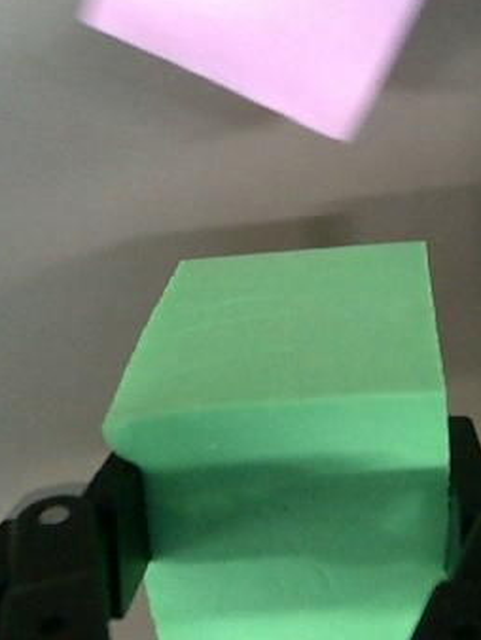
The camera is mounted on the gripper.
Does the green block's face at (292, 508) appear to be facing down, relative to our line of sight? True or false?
True.
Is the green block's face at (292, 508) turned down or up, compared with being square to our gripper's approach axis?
Down.
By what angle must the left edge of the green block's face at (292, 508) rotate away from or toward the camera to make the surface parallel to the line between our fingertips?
Turn it toward the camera by 1°.
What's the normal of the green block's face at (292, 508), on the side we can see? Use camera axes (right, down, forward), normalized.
(-0.15, 0.49, -0.86)
